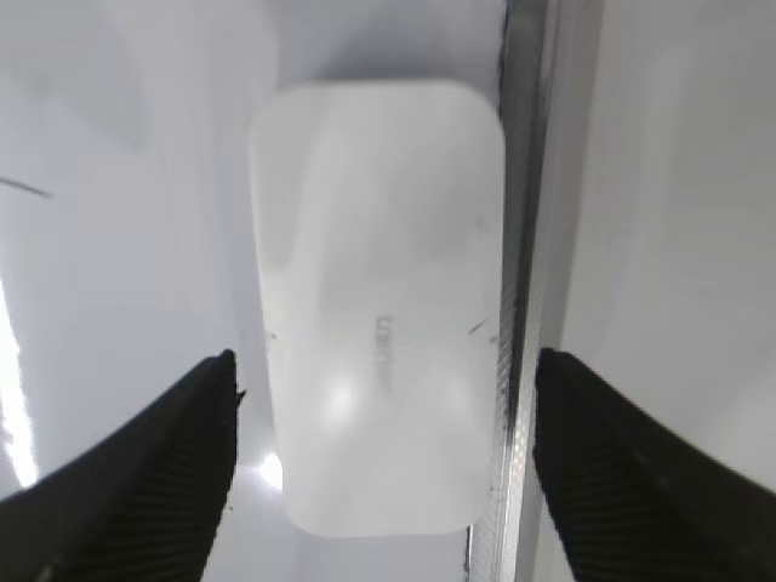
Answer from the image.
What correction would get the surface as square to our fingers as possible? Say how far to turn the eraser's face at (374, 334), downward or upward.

turn it 4 degrees downward

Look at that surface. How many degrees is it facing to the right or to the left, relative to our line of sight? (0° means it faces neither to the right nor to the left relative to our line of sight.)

1 degree to the left

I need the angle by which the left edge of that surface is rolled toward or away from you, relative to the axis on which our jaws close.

1 degree away from me

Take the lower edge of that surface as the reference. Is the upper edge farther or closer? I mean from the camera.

closer

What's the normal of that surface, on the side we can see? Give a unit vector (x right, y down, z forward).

[0.01, 0.39, -0.92]

